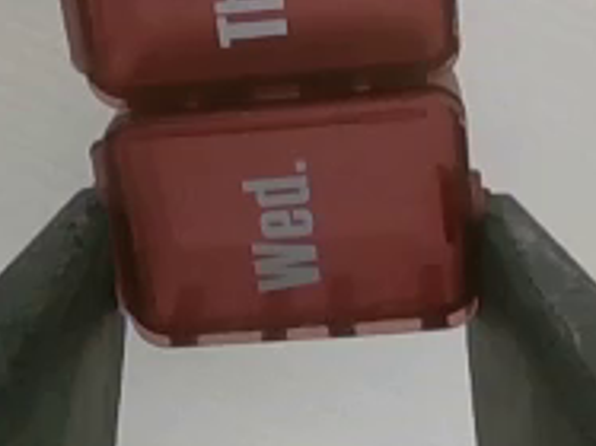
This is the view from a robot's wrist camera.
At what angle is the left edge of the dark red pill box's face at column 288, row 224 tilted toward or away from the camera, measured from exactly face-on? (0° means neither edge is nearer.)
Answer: Away from the camera by 5 degrees.
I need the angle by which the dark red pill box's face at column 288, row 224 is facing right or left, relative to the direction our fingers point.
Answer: Left by 3 degrees.
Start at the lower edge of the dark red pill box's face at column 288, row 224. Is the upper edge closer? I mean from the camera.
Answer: Yes.
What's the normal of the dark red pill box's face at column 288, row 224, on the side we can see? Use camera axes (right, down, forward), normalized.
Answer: (-0.06, 0.50, -0.86)
